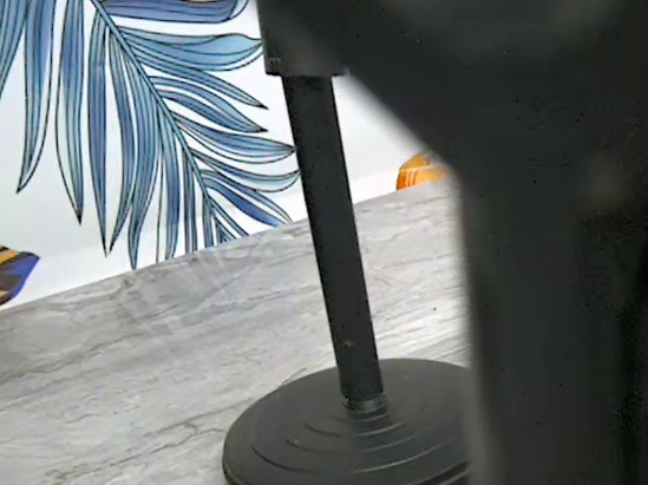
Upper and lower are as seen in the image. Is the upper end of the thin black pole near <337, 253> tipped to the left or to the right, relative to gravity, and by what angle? to the right by 3 degrees
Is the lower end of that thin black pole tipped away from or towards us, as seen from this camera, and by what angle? away from us by 12 degrees
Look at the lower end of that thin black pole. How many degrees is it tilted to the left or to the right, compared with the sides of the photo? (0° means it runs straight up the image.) to the right by 10 degrees
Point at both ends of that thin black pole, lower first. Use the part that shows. <365, 410> and <306, 76>
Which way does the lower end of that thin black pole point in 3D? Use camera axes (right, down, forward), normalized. (0.12, 0.97, 0.20)
